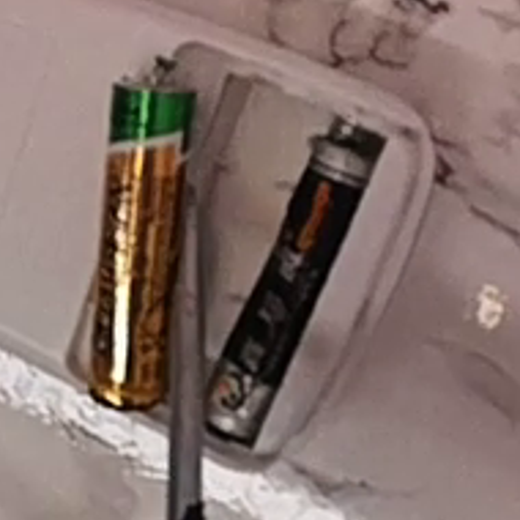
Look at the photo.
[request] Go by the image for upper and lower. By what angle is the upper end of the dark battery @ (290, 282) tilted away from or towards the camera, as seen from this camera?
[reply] towards by 10 degrees
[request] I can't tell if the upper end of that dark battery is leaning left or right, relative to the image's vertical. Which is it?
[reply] right
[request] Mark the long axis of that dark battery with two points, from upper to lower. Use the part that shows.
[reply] (360, 127) and (219, 436)
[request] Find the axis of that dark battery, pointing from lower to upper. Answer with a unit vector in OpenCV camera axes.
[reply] [0.40, -0.90, -0.17]
